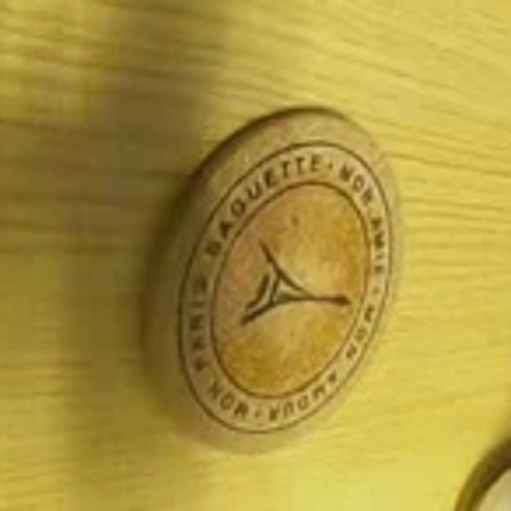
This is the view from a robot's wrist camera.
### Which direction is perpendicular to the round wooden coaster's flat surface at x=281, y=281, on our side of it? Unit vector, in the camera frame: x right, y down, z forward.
[0.67, 0.10, -0.73]

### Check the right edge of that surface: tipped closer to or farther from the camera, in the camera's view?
farther

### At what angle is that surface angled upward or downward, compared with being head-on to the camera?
down by 9°

